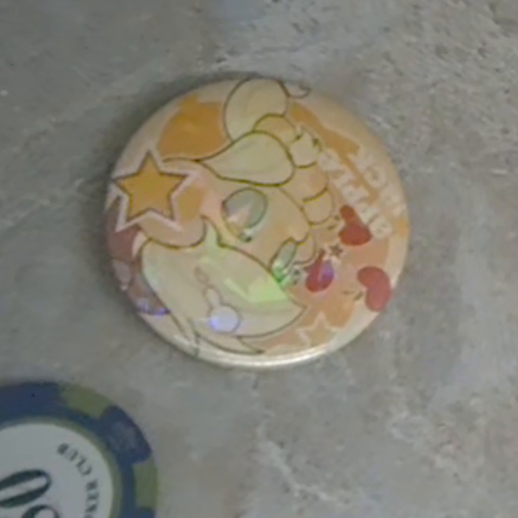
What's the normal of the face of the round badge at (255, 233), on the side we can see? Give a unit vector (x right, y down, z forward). (0.29, -0.23, -0.93)
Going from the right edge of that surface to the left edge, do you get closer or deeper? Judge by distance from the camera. closer
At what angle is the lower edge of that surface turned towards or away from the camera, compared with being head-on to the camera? 15 degrees towards
